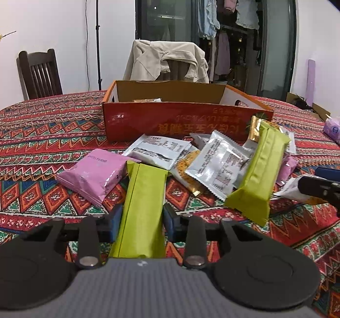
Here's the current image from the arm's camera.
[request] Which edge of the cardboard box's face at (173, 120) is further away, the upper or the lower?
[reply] Lower.
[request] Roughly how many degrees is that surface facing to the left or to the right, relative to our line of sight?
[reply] 12 degrees right.
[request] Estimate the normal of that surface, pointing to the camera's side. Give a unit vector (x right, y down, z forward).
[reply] (0.17, 0.60, -0.78)
